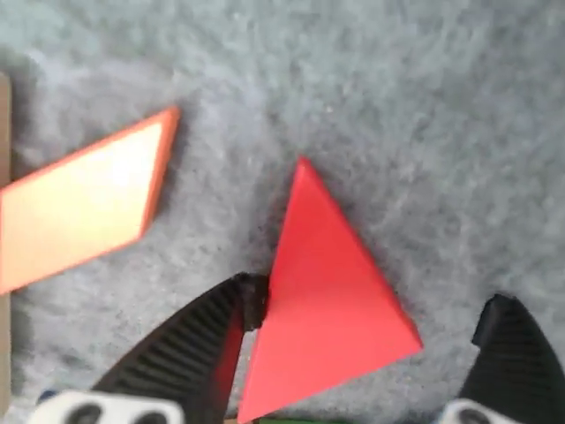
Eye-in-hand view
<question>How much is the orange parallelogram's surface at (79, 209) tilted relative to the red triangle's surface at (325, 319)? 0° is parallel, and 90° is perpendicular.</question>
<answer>9°</answer>
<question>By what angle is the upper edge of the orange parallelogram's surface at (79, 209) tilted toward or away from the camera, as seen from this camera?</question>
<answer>toward the camera by 28°</answer>
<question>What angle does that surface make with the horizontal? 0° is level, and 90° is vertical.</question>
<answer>4°</answer>
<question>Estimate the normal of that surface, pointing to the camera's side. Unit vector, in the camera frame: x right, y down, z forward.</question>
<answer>x=-0.02, y=0.43, z=-0.90</answer>
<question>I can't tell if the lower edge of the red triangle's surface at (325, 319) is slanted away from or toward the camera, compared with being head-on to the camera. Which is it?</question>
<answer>away from the camera</answer>
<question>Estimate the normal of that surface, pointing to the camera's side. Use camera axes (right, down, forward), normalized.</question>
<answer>x=-0.17, y=0.44, z=-0.88</answer>
